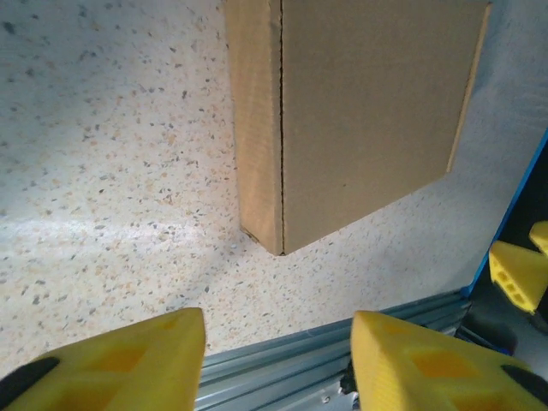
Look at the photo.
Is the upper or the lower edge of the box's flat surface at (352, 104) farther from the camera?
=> The lower edge.
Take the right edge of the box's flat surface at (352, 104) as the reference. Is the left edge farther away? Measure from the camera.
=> No.
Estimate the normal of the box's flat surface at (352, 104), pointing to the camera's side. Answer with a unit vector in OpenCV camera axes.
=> x=0.60, y=0.35, z=-0.72
